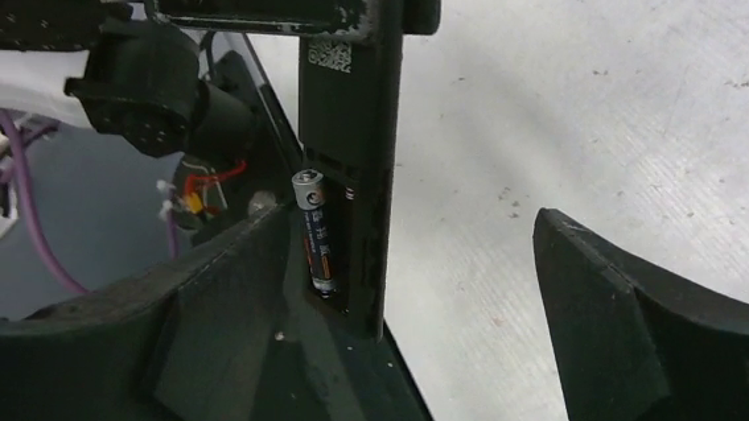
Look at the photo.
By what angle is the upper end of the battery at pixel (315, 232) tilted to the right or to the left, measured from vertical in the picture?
To the left by 9°.

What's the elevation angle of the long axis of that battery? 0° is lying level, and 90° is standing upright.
40°.

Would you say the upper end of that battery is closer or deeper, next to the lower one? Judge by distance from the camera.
Closer.

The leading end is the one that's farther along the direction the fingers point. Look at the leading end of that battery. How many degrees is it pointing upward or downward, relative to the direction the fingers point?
Upward by 63°.

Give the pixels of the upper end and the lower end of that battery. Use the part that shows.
(306, 169) and (325, 295)

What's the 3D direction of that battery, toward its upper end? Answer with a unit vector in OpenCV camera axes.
[-0.09, -0.88, -0.47]

